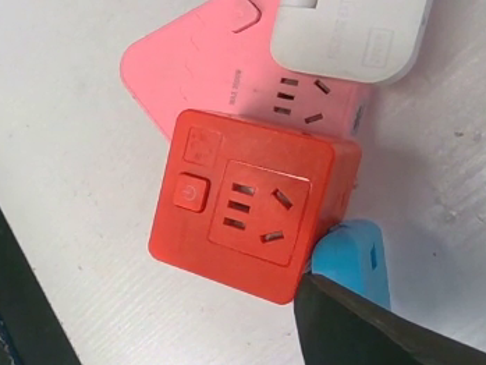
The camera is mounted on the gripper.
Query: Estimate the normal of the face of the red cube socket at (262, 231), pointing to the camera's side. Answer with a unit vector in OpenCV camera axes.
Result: [-0.28, 0.03, -0.96]
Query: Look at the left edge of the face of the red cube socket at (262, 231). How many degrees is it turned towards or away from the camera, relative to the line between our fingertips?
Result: 27 degrees away
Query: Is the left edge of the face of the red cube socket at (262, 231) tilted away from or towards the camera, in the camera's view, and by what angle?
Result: 15 degrees away
